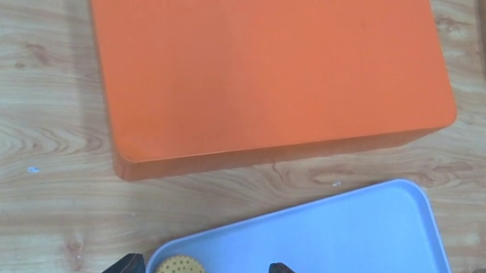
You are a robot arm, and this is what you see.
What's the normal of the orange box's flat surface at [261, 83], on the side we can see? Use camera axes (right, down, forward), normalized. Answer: (0.32, -0.32, -0.89)
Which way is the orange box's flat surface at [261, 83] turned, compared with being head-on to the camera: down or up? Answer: up
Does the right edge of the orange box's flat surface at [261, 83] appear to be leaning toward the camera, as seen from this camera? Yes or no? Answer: no
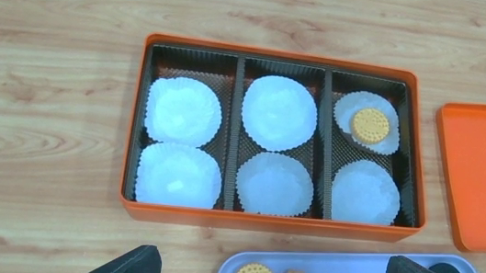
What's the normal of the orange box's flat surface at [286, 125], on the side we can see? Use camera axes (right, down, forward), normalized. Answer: (0.08, -0.42, -0.90)
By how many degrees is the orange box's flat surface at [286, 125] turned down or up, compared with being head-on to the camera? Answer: up by 27 degrees
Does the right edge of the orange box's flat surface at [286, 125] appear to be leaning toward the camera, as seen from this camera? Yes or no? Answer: no
